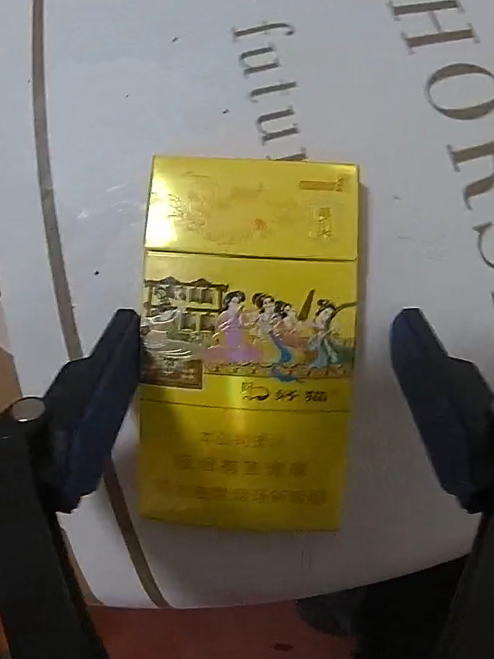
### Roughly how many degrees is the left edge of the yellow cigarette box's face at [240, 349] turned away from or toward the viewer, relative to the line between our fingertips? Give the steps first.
Normal (right, down, forward): (-0.05, 0.05, -1.00)
Line between the fingertips: (1.00, 0.01, -0.04)
Result: 1° away from the viewer

